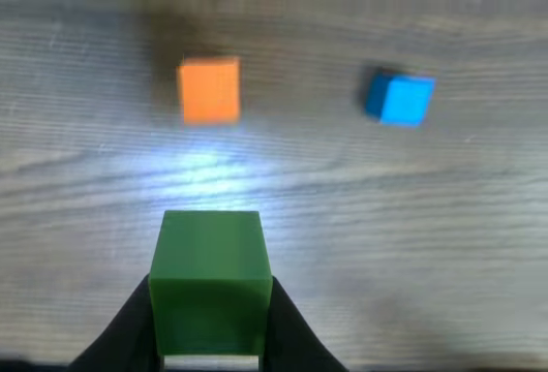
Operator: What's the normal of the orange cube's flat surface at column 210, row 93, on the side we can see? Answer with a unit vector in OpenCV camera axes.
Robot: [0.19, 0.45, -0.87]
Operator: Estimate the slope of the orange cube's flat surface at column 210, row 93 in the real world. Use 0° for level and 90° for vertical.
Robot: 7 deg
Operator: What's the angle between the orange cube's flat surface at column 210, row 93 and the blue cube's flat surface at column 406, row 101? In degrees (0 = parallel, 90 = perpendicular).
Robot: 9 deg
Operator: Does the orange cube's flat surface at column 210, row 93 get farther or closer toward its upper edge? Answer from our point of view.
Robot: closer
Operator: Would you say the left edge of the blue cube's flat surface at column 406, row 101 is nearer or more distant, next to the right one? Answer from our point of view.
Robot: nearer
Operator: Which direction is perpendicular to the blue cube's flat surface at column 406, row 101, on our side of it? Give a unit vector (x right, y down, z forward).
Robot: [0.13, 0.32, -0.94]
